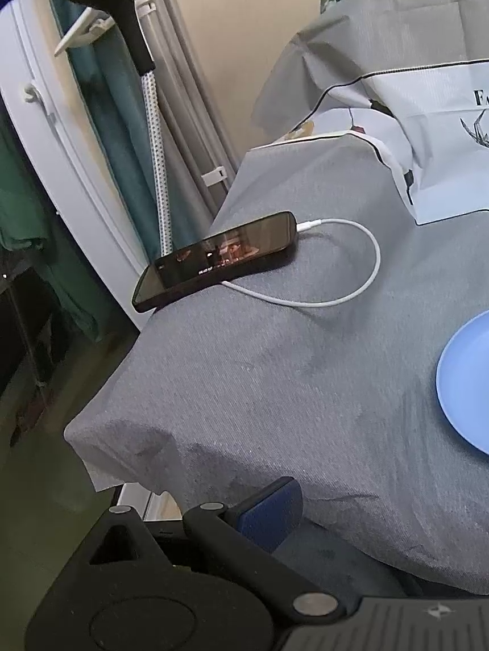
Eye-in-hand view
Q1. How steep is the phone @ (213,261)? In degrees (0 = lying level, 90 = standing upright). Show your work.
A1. Ends: left (130,299); right (298,229)
Axis, right to left (right, down, forward): x=-0.92, y=0.33, z=0.23
Up: x=-0.48, y=-0.69, z=-0.54
Result: 5 deg

